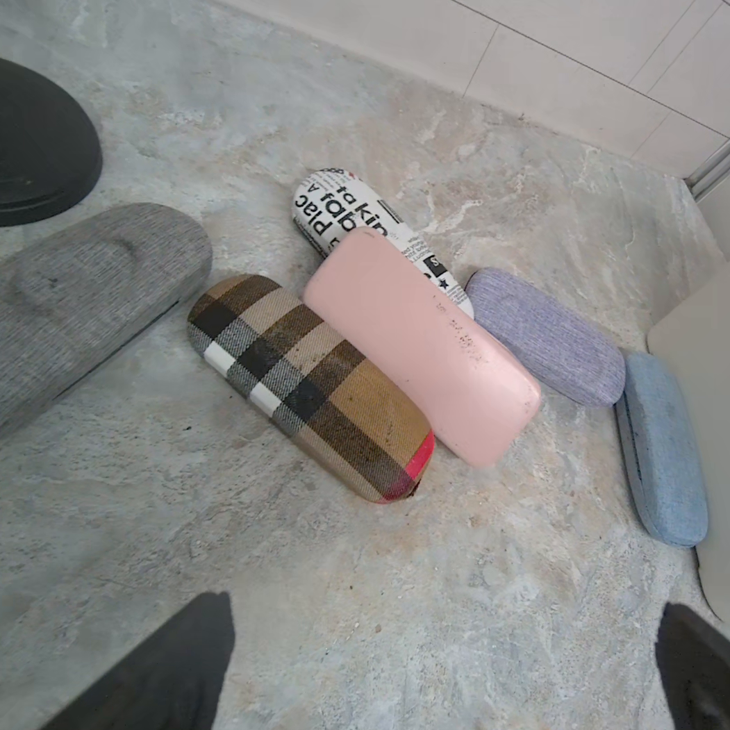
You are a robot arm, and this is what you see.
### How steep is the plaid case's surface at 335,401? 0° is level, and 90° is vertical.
12 degrees.

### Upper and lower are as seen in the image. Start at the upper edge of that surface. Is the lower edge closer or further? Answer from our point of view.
Closer.

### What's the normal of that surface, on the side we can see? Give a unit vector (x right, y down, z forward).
(0.18, -0.31, -0.93)

